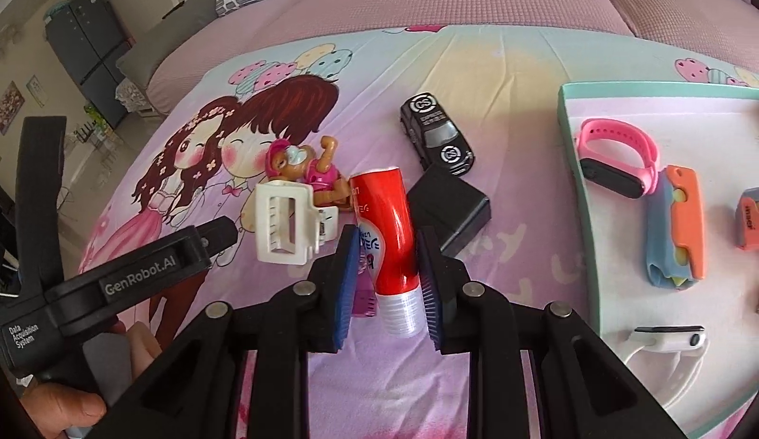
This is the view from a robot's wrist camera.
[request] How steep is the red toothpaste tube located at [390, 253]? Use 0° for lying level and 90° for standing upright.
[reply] 33°.
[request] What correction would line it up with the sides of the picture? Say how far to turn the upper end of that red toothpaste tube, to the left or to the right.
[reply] Turn it to the right by 10°.
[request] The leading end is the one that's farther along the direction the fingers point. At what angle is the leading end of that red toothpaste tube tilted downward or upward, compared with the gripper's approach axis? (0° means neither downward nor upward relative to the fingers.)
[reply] Upward by 66°.
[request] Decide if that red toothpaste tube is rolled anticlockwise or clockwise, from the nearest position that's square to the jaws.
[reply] Anticlockwise.
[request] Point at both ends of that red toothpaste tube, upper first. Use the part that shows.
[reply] [375, 169] and [406, 336]
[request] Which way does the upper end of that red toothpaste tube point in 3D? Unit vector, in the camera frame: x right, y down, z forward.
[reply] [-0.18, -0.98, -0.06]
